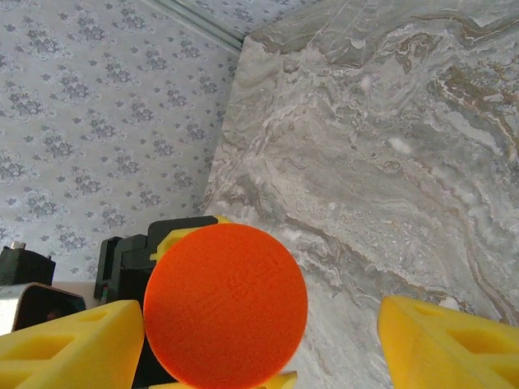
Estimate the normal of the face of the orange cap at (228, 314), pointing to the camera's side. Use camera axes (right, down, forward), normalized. [0.04, -0.36, -0.93]
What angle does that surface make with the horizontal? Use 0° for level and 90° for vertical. 53°
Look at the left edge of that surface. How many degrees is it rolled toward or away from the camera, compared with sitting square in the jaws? toward by 3°
